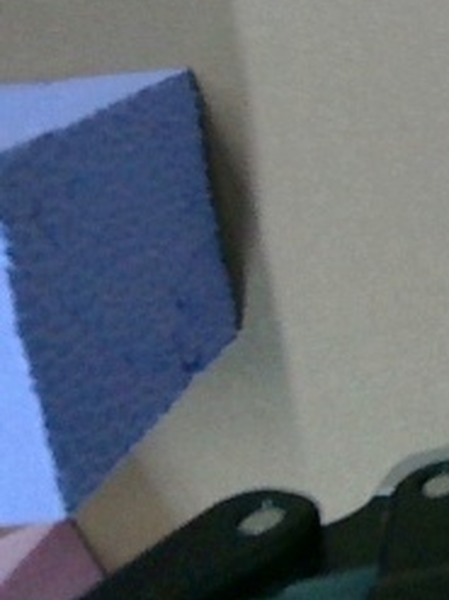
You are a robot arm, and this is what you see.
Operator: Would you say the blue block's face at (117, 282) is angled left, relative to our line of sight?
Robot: No
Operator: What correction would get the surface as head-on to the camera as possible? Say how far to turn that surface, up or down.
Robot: Turn it down by 6°
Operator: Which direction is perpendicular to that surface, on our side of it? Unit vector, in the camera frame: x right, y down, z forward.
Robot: x=0.90, y=-0.06, z=-0.43
